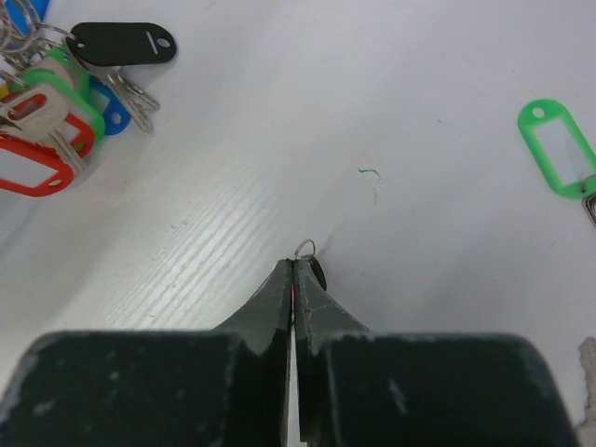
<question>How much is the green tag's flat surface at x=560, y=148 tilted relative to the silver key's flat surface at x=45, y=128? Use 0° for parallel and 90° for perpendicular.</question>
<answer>88°</answer>
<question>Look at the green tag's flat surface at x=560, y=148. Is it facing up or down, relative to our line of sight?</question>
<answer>up</answer>
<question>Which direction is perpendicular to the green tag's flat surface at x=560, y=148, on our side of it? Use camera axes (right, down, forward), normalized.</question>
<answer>(-0.15, -0.14, -0.98)</answer>
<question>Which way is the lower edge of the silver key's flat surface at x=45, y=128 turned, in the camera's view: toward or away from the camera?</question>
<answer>away</answer>
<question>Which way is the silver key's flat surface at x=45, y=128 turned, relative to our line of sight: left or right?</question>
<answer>right</answer>
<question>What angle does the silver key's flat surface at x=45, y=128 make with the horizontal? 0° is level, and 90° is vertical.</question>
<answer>85°</answer>
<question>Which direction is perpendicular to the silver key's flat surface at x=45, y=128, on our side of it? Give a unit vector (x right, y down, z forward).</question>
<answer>(0.90, 0.39, -0.22)</answer>
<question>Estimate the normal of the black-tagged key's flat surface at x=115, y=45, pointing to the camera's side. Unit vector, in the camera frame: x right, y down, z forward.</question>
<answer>(0.57, -0.25, -0.79)</answer>
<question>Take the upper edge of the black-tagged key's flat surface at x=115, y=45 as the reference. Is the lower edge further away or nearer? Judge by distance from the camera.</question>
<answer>nearer</answer>
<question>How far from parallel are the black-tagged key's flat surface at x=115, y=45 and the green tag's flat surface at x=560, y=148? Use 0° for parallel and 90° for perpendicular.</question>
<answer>44°</answer>
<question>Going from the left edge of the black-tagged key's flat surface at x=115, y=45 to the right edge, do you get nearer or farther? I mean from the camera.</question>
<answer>farther</answer>
